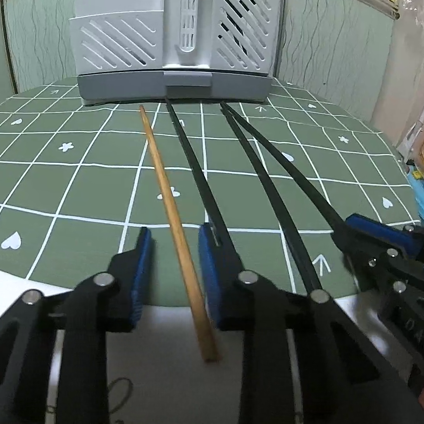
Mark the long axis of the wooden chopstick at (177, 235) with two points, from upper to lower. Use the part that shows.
(142, 105) and (214, 362)
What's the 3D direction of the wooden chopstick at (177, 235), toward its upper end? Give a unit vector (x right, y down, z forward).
x=-0.32, y=-0.75, z=0.57
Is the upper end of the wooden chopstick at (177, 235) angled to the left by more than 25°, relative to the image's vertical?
No.
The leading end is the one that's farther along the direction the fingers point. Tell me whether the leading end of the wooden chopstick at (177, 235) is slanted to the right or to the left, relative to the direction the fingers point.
Left.
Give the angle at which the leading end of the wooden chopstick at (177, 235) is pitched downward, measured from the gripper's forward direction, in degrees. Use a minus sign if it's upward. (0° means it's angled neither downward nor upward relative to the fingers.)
-27
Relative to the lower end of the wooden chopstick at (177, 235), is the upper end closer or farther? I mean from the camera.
Farther.
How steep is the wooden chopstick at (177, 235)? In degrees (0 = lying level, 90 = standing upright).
1°.
